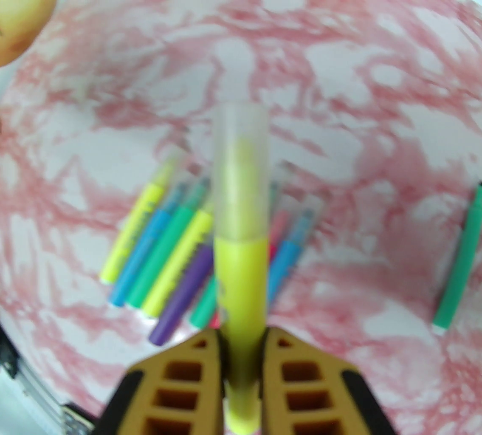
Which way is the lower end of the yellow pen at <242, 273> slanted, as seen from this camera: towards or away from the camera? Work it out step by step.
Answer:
Ends: lower <245, 434>; upper <240, 103>
Axis, upper to lower (right, down, forward): x=0.01, y=0.98, z=0.21
Result: away
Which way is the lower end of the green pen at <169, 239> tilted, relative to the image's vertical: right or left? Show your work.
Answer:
Ends: lower <130, 305>; upper <211, 172>
Result: left
